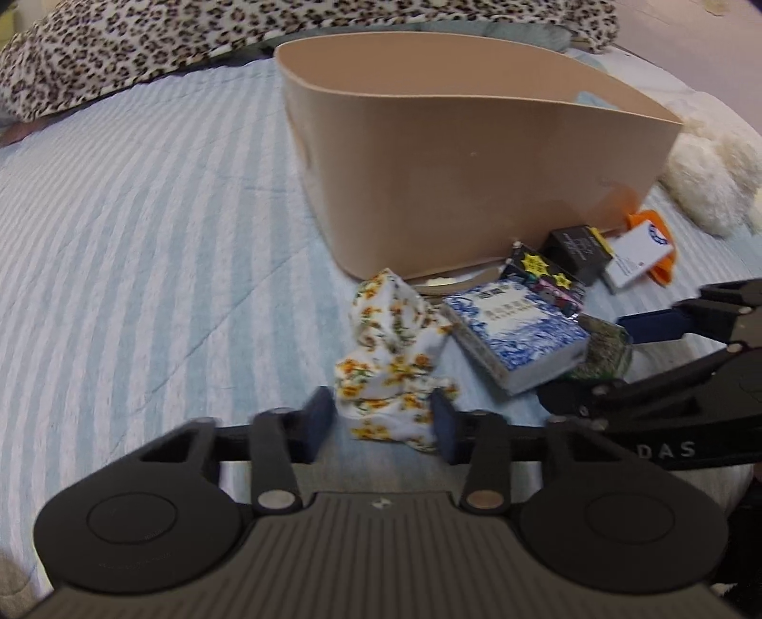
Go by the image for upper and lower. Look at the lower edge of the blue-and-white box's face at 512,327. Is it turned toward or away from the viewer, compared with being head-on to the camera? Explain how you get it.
Normal (right, down, forward): x=-0.12, y=-0.81, z=-0.57
Result: toward

